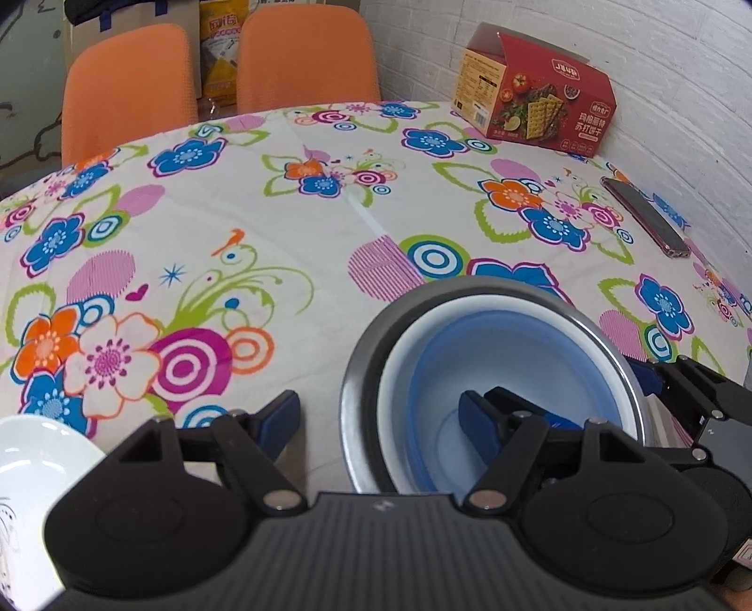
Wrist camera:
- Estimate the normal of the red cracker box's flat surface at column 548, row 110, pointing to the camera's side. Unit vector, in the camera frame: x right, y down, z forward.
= [0.22, 0.76, -0.62]
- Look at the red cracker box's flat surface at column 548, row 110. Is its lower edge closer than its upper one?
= no
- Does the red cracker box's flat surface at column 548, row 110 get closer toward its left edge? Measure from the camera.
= yes
